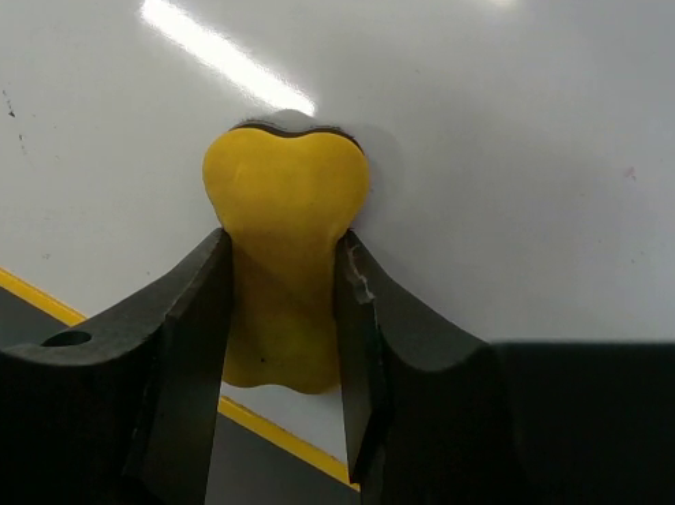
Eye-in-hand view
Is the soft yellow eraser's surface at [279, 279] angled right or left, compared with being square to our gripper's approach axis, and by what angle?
Left by 2°
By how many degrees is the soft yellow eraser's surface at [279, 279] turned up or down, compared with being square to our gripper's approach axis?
Up by 32°
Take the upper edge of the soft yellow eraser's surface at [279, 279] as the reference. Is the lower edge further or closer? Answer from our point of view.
Further
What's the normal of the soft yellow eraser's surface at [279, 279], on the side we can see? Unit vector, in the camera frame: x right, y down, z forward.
[0.02, 0.44, -0.90]
